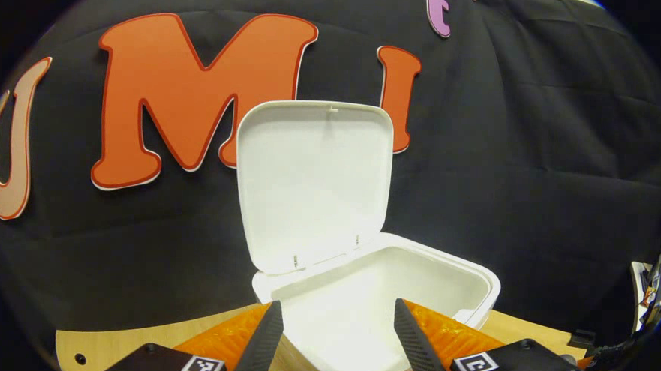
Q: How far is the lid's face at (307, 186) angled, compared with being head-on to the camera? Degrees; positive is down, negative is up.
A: 13
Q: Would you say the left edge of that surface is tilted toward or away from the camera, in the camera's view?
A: Toward the camera.
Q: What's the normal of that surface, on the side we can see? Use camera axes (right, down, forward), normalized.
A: [0.56, 0.20, -0.80]
